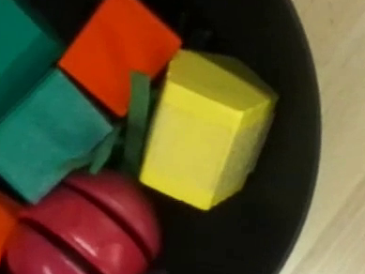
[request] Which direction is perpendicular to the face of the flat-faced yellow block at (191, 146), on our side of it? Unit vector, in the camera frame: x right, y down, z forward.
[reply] [-0.22, 0.31, -0.92]
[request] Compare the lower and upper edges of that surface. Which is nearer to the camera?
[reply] Upper
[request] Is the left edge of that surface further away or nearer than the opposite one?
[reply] Further away
